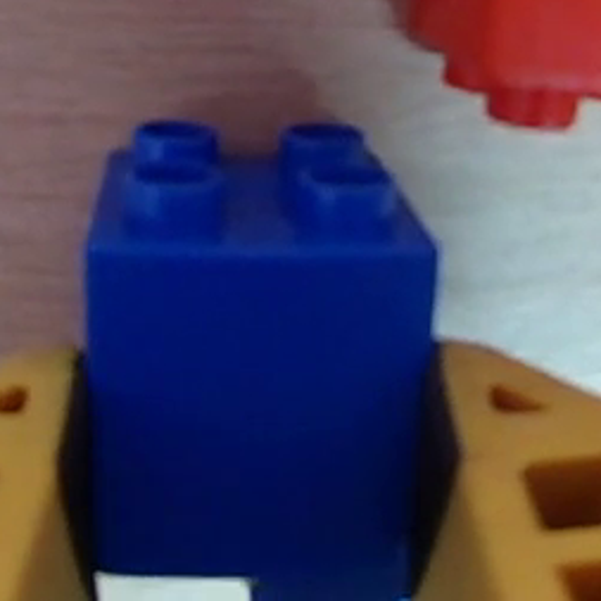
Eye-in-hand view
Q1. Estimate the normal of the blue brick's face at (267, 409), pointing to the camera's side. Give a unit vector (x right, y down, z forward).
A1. (0.09, 0.36, -0.93)

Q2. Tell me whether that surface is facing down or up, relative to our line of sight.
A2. down

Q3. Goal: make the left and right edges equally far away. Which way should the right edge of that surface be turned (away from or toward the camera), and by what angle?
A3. turn it toward the camera by 4 degrees

